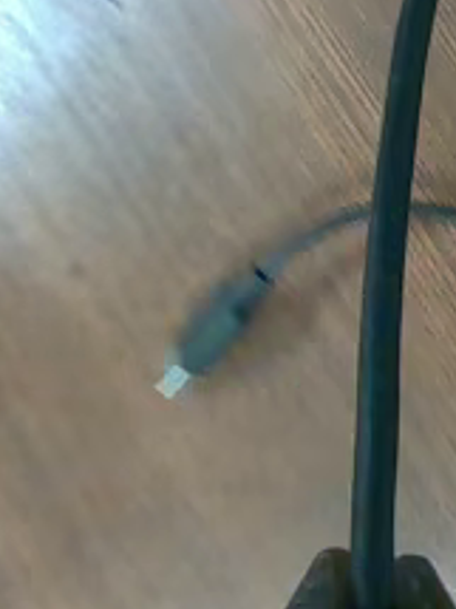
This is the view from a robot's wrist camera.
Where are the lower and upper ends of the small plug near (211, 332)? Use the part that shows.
(163, 396) and (259, 270)
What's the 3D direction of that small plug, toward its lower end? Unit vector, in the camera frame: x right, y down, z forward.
(-0.55, 0.74, 0.39)
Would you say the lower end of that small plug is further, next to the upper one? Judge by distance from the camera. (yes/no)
Yes
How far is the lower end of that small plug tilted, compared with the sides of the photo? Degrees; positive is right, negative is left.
-37
